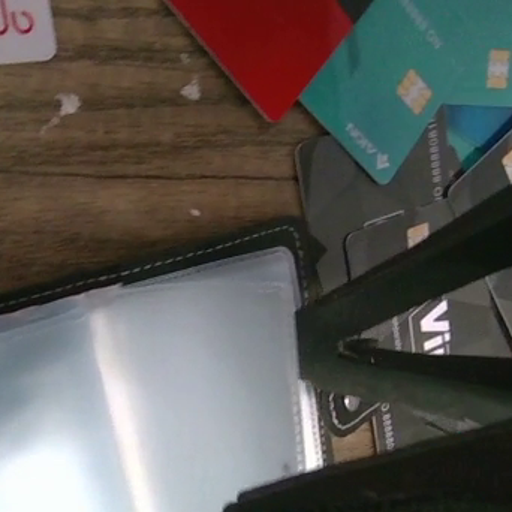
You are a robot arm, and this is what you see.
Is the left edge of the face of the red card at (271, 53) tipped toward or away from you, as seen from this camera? toward
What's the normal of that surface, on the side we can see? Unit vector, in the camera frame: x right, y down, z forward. [0.51, 0.04, -0.86]
